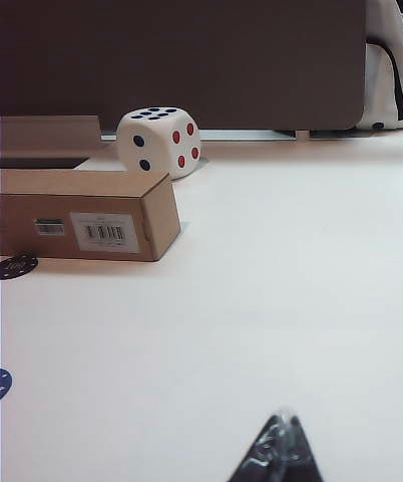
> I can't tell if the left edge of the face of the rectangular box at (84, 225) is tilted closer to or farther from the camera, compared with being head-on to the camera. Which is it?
Farther from the camera
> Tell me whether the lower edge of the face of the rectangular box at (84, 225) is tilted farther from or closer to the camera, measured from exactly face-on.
Farther from the camera
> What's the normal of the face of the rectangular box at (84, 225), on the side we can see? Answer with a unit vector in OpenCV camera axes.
x=-0.34, y=0.45, z=-0.83
